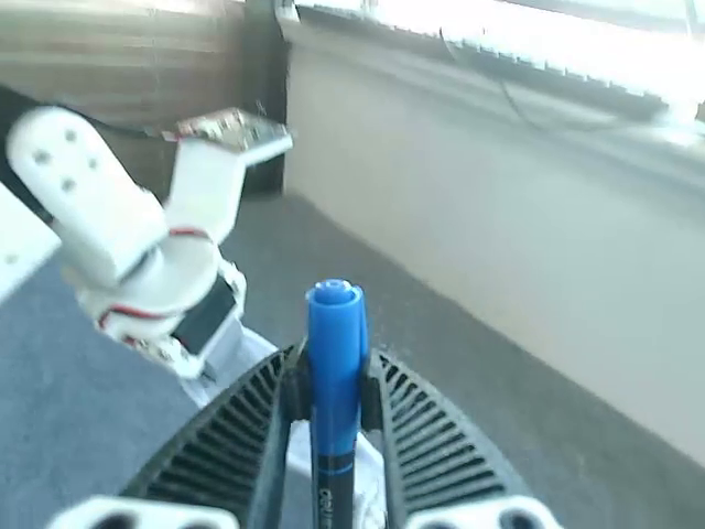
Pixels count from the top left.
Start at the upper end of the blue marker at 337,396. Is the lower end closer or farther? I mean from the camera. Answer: farther
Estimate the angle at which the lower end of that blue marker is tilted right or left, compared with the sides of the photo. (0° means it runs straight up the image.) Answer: left by 1°
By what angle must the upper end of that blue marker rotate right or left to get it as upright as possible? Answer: turn it right by 7°
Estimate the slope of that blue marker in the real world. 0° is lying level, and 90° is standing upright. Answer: 76°
